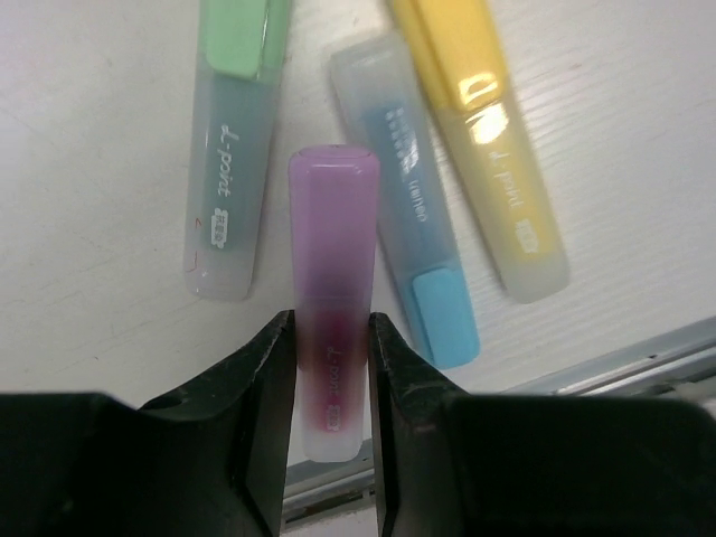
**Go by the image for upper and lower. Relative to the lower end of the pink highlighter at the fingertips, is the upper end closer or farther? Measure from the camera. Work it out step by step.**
Ends: upper (333, 145); lower (332, 461)
Axis, lower to upper (right, down, forward): [0.03, -0.89, -0.45]
Result: closer

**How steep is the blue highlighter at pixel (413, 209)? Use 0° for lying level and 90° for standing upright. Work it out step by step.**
Ends: lower (453, 366); upper (369, 40)
Axis, upper to lower (right, down, forward): [0.29, 0.89, 0.35]
Up: [0.06, 0.41, -0.91]
Result: 4°

